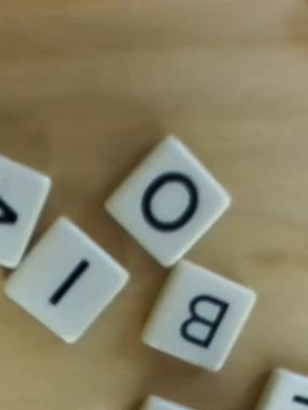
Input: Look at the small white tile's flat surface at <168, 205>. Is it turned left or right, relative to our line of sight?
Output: Right
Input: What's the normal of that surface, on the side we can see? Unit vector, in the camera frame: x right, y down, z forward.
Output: [0.24, 0.12, -0.96]
